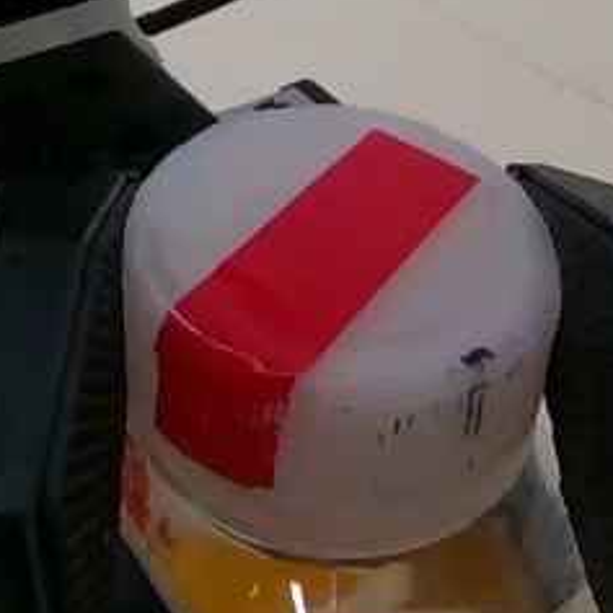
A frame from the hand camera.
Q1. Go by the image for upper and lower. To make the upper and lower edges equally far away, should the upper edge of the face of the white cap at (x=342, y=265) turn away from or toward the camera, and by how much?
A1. turn it 43 deg toward the camera

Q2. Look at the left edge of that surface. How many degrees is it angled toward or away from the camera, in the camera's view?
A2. 5 deg toward

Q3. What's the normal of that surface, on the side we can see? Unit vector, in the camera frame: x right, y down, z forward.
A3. x=0.05, y=-0.65, z=-0.76

